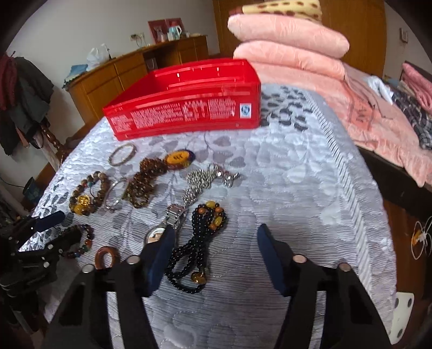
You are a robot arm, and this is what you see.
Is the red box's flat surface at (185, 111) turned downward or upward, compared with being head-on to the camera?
Down.
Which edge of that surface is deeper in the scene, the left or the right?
Left.
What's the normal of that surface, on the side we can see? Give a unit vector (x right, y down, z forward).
[-0.07, 0.75, -0.66]
